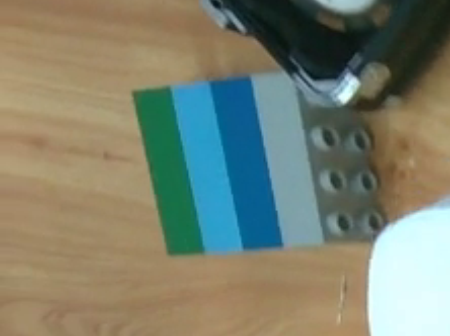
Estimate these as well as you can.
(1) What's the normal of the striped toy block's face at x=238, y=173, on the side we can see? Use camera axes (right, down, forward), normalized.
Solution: [-0.75, 0.00, -0.66]
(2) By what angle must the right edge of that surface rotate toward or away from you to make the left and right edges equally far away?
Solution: turn it away from me by 48 deg
